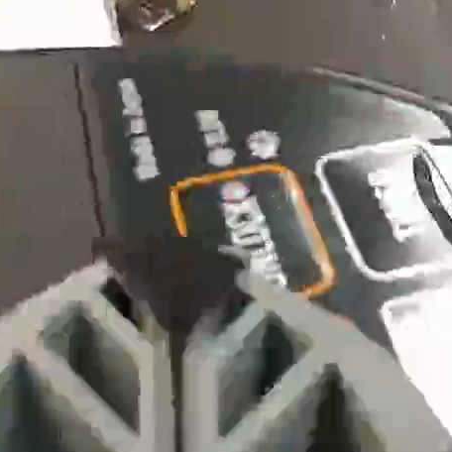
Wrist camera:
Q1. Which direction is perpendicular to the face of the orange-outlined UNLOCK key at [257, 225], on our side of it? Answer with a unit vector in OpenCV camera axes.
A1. (0.01, -0.61, -0.79)

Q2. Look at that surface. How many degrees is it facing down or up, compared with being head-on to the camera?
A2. 38 deg up

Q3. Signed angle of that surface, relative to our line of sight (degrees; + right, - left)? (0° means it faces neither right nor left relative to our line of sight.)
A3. 2

